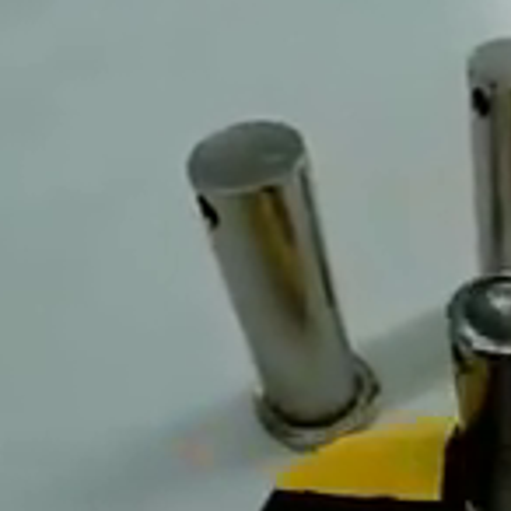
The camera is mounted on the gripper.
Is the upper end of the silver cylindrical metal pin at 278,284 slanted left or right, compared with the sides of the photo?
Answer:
left
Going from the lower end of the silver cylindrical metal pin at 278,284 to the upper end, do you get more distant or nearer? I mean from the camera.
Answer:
nearer
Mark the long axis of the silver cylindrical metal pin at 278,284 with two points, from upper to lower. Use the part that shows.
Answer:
235,124 and 330,442
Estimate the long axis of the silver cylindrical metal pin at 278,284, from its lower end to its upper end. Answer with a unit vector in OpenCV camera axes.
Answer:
x=-0.22, y=-0.75, z=-0.62
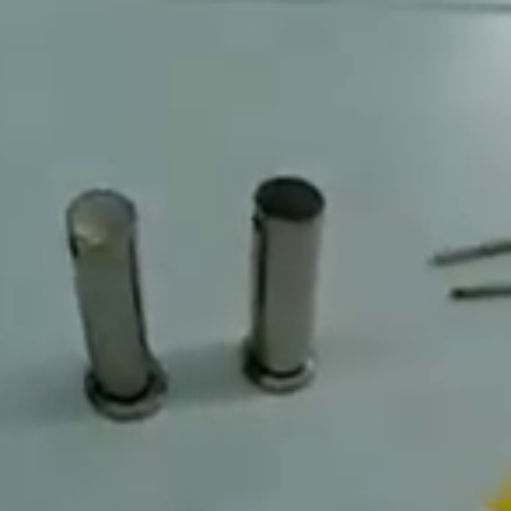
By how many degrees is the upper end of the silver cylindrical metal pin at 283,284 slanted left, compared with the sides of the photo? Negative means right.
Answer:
-3
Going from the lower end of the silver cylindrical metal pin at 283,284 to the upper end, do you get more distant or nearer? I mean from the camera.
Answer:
nearer
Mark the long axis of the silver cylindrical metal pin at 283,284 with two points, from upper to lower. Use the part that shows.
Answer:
291,177 and 281,391
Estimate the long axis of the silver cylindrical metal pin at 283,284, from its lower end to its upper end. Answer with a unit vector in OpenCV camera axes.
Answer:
x=0.04, y=-0.76, z=-0.65
